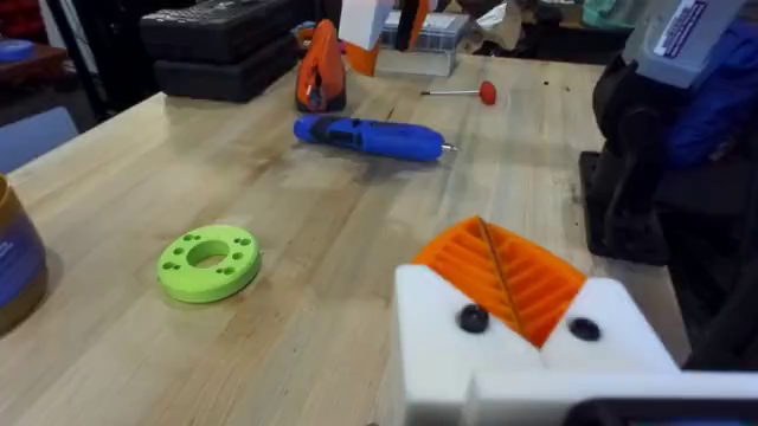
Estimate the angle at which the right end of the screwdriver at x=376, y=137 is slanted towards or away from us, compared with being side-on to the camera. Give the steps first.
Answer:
Ends: right x=457, y=150; left x=294, y=124
Axis, left to right (right, down, forward): x=0.93, y=0.20, z=-0.30
Result: 21 deg towards
